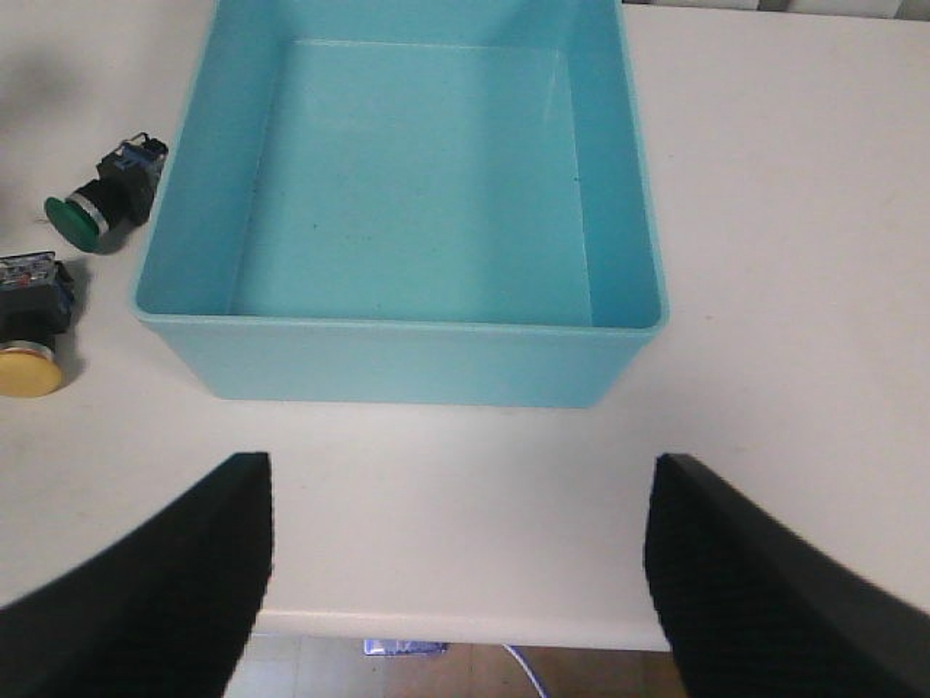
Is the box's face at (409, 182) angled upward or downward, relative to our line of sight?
Upward.

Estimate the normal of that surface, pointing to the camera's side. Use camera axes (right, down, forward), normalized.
(0.05, -0.47, -0.88)

